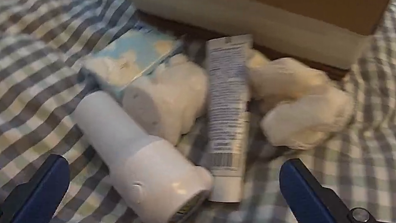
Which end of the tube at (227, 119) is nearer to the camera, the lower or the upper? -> lower
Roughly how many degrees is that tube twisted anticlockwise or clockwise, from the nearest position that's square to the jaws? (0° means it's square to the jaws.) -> 4 degrees clockwise
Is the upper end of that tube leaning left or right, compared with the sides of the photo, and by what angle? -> 0 degrees
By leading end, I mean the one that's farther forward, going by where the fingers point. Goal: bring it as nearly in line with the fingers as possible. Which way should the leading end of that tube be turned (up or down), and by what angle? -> turn it 53 degrees down
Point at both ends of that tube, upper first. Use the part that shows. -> (225, 35) and (225, 203)
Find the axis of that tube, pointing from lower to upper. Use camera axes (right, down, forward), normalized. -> (0.03, -0.96, 0.28)
